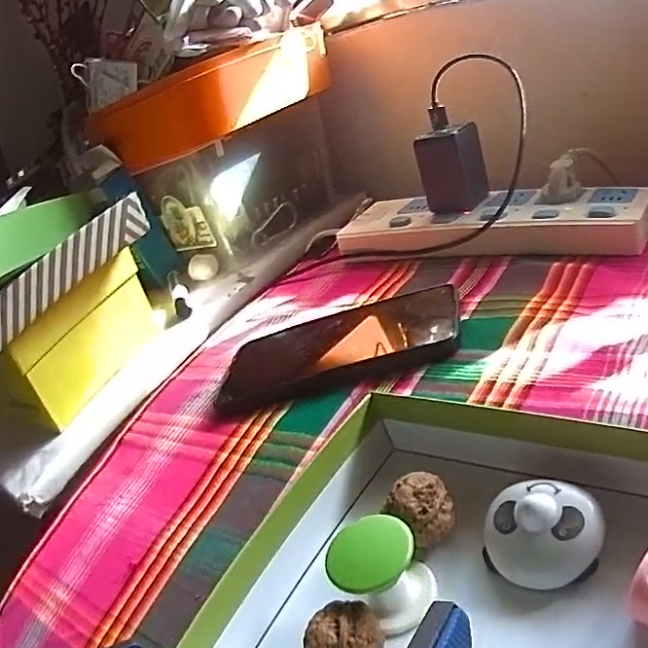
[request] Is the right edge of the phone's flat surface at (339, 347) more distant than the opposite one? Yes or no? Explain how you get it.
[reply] Normal (right, down, forward): [-0.36, -0.84, -0.42]
Result: No.
